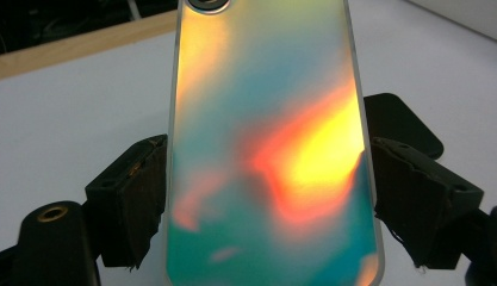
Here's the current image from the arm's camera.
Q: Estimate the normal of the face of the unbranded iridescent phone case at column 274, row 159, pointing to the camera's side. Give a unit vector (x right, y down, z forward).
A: x=-0.03, y=-0.18, z=-0.98
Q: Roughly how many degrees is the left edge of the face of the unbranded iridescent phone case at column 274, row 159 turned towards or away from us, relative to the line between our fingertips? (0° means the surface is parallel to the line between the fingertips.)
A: away from us by 3°
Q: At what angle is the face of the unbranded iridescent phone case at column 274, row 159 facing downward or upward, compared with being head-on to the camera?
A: upward by 7°
